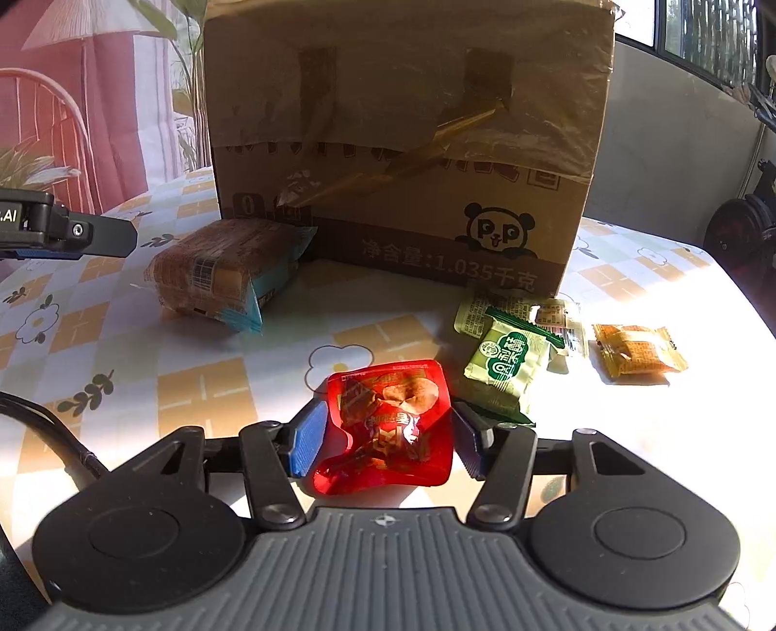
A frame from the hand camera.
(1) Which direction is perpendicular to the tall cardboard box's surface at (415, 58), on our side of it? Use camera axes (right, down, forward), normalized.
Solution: [-0.32, 0.57, -0.75]
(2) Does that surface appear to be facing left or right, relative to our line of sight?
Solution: left
